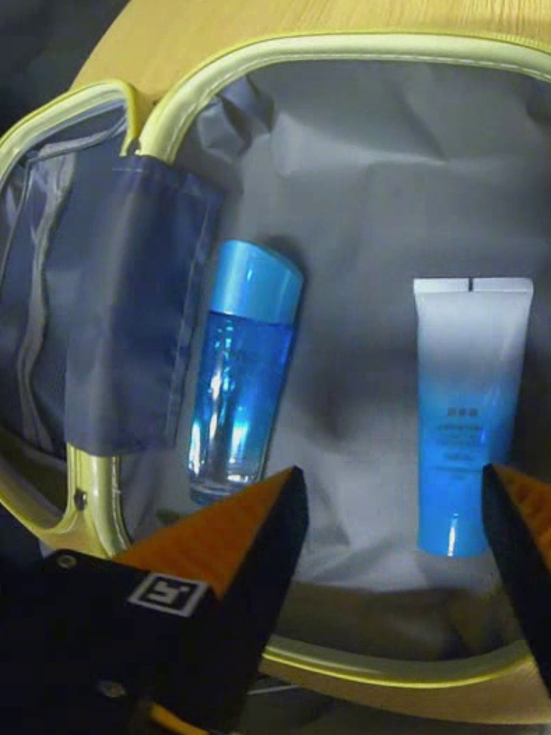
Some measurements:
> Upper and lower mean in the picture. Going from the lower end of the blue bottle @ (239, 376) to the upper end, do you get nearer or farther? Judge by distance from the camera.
nearer
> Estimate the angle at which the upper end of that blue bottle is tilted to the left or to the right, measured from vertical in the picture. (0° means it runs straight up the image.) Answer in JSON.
{"direction": "right", "degrees": 10}
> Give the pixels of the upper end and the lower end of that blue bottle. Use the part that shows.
(268, 245) and (221, 508)
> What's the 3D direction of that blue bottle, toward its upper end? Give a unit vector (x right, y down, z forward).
[0.18, -0.96, -0.22]
